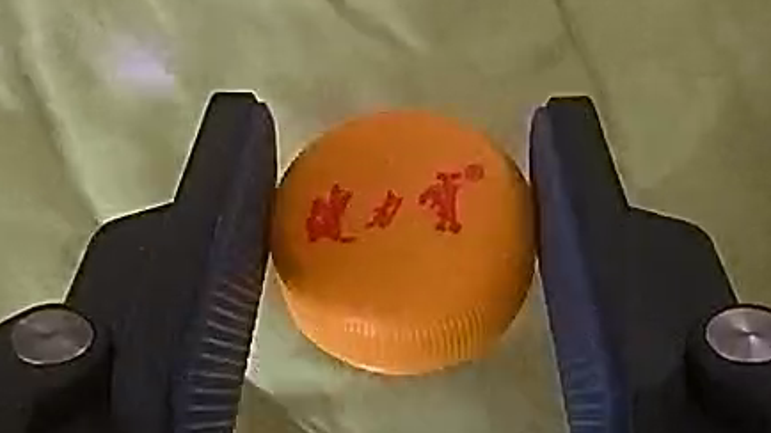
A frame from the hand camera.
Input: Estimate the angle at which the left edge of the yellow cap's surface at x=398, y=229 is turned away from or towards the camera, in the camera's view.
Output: 2° away from the camera
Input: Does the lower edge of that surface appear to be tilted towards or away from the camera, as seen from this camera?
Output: towards the camera
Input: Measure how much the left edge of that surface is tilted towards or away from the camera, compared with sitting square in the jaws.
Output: 3° away from the camera
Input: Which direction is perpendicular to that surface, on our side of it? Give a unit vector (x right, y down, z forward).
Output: [-0.05, -0.34, -0.94]
